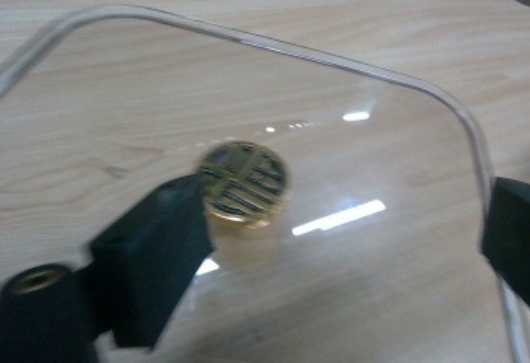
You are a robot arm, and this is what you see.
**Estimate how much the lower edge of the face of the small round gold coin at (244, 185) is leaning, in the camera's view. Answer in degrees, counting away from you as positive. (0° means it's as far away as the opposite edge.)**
-31

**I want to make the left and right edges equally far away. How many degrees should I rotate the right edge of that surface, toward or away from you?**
turn it 2 deg toward me

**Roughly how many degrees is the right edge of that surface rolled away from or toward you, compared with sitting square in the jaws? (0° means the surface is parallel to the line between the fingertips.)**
12 deg away

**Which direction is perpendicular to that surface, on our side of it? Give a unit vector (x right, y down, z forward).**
(0.08, -0.53, -0.85)

